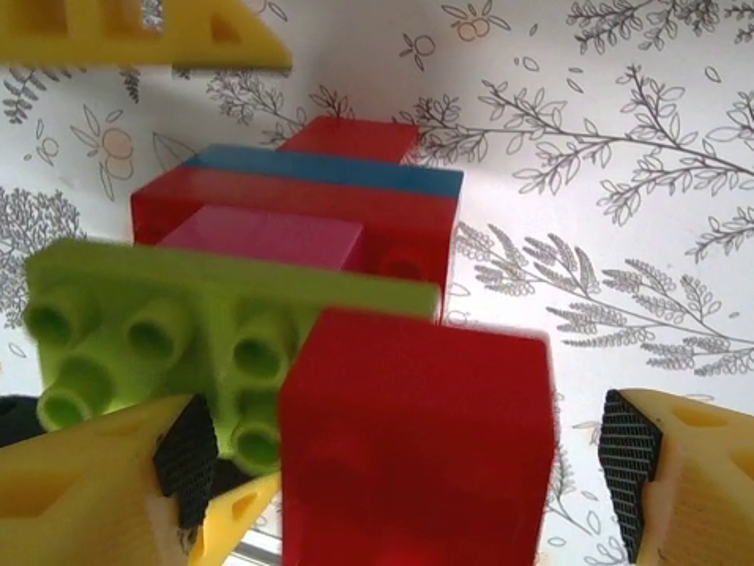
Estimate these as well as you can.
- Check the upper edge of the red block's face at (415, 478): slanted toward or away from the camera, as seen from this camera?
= toward
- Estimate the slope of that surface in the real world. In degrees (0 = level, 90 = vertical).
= 3°
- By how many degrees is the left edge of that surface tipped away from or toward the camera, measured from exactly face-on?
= away by 10°
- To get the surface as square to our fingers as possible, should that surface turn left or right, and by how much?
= turn it right by 9°
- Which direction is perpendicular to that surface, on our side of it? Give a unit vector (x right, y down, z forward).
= x=-0.18, y=0.43, z=-0.88
